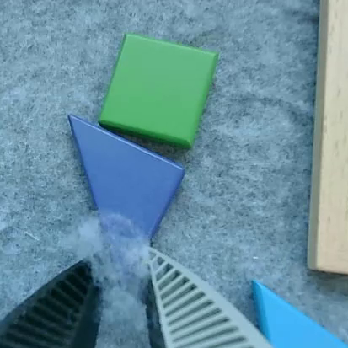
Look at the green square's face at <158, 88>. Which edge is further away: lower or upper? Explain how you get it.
Normal (right, down, forward): [0.01, -0.20, -0.98]
Result: the upper edge
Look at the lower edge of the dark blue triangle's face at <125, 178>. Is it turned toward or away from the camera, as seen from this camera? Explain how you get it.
Normal (right, down, forward): [0.00, -0.20, -0.98]
Result: toward the camera
